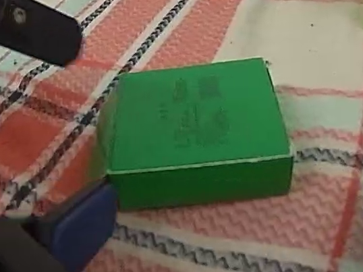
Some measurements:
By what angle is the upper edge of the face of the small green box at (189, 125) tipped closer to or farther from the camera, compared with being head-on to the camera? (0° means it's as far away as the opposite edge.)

farther from the camera by 50 deg

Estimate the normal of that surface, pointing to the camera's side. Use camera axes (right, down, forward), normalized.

[-0.13, -0.75, -0.65]

